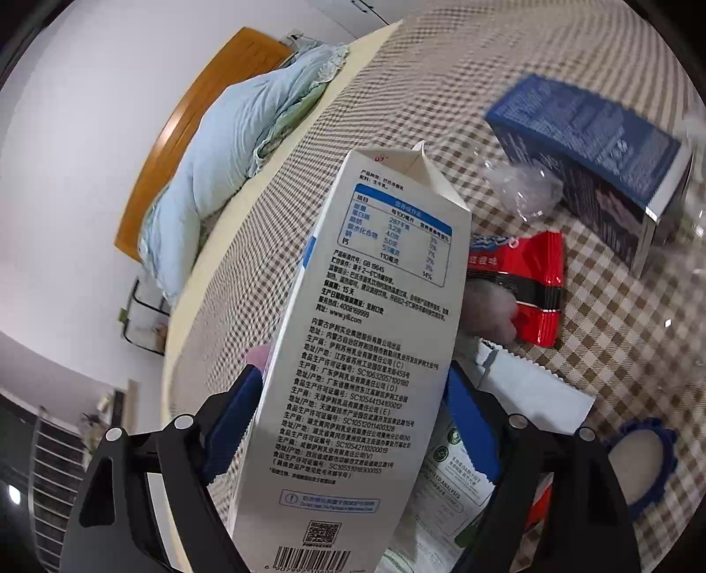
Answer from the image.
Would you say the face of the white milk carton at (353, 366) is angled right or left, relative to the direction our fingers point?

Right

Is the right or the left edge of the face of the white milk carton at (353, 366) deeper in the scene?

Right

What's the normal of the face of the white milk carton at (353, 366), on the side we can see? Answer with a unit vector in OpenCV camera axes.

x=0.28, y=-0.23, z=-0.93

